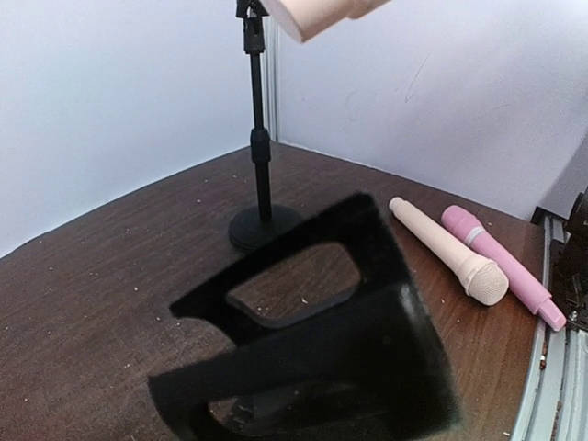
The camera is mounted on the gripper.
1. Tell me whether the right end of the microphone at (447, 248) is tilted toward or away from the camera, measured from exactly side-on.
toward the camera
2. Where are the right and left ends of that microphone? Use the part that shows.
(501, 297) and (390, 201)
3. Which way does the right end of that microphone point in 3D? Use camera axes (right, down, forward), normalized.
x=0.23, y=0.44, z=-0.87
